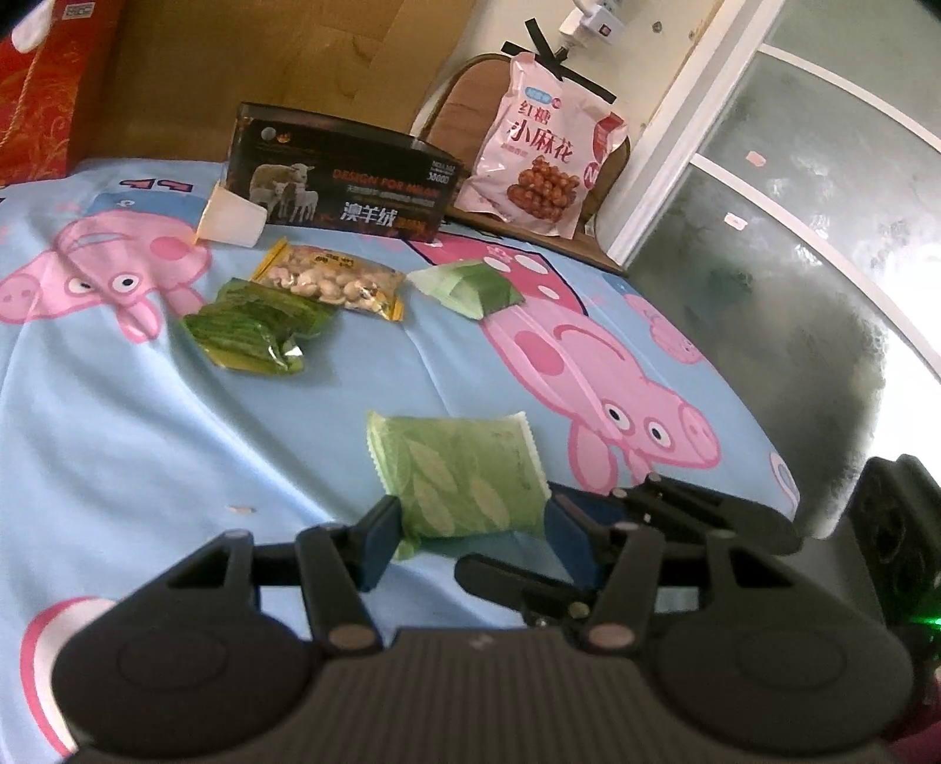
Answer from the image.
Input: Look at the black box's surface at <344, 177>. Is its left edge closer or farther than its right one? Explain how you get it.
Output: Normal (right, down, forward): (0.48, 0.65, -0.59)
Result: closer
